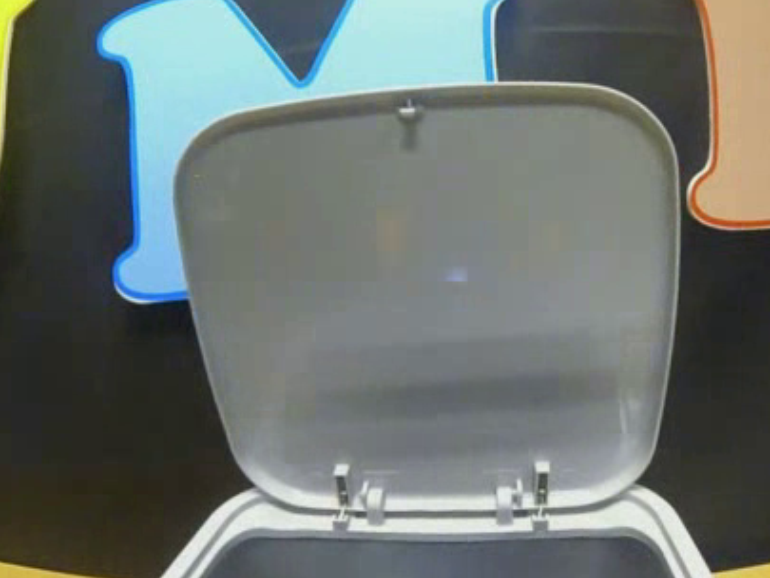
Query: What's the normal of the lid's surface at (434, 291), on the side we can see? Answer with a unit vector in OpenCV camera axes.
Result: (-0.13, 0.29, -0.95)
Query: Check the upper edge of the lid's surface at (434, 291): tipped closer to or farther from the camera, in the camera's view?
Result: Closer to the camera.
